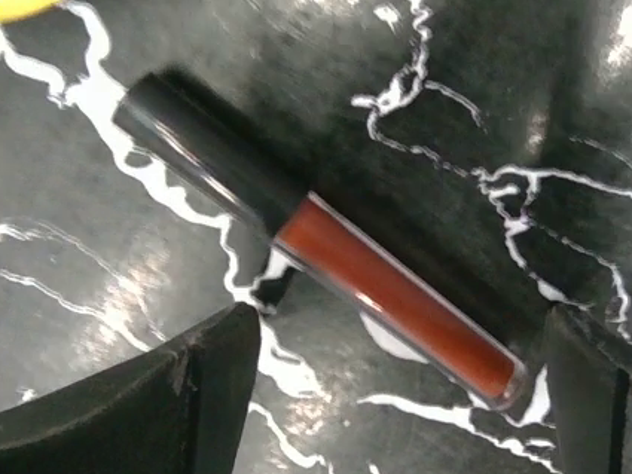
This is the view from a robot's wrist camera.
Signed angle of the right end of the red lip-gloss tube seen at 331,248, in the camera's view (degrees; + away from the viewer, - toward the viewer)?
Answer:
8
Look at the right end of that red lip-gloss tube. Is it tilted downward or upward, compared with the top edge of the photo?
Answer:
Downward
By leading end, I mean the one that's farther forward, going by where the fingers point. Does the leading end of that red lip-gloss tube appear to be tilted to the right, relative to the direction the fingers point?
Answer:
No
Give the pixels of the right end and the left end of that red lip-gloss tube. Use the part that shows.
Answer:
519,393 and 129,90
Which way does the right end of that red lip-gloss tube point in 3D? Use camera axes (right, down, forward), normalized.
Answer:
(0.78, 0.62, 0.09)
